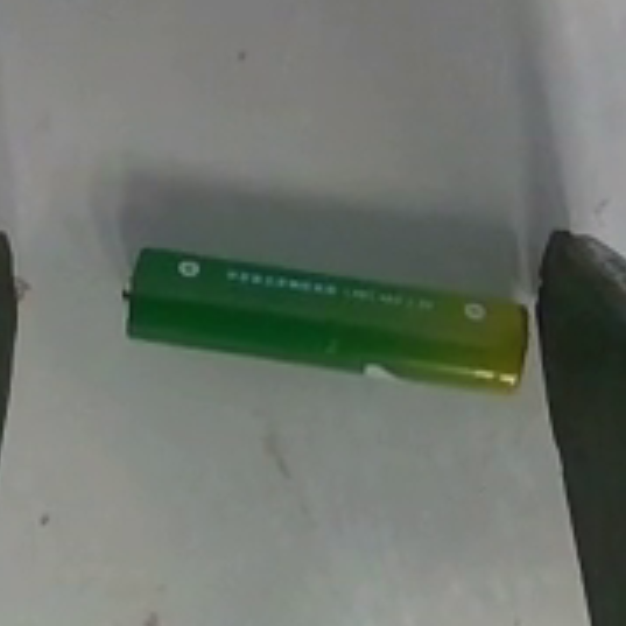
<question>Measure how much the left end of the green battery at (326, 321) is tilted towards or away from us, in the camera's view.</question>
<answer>1° away from us</answer>
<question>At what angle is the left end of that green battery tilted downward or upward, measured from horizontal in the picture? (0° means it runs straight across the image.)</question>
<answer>9° upward</answer>
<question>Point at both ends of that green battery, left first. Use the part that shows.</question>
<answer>(130, 288) and (524, 353)</answer>
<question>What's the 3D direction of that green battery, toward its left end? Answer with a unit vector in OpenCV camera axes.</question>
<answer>[-0.99, -0.16, 0.02]</answer>
